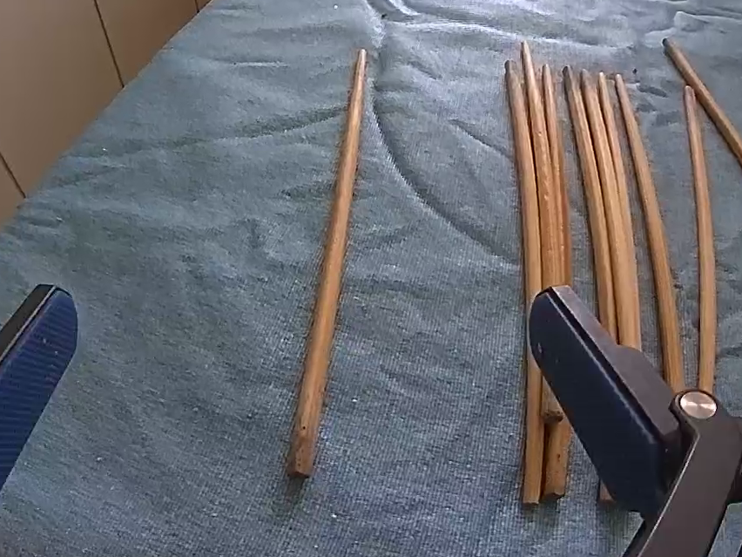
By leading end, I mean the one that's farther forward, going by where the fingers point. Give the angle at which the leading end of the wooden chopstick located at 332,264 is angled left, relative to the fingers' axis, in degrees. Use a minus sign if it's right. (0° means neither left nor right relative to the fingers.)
-10
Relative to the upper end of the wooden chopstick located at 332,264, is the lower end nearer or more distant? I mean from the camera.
nearer
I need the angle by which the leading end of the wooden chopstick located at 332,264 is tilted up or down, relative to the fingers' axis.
up by 26 deg
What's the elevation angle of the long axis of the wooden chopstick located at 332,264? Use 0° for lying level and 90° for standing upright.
0 deg
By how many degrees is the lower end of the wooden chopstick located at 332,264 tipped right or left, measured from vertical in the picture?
left by 9 deg
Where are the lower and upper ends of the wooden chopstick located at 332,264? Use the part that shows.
297,476 and 362,49
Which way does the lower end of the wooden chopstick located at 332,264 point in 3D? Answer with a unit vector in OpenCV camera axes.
(-0.07, 0.83, -0.56)
